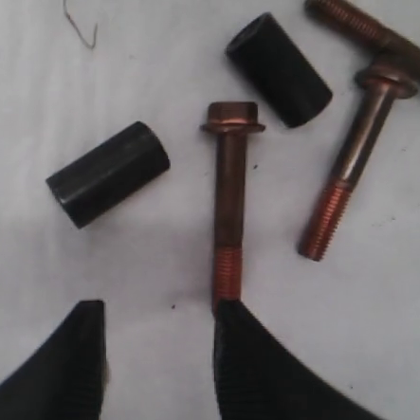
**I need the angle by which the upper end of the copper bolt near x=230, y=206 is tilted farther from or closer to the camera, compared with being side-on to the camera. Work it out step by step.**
Ends: upper x=233, y=101; lower x=226, y=311
Axis, lower to upper (right, down, forward): (0.03, -0.99, -0.13)
Result: 7° closer

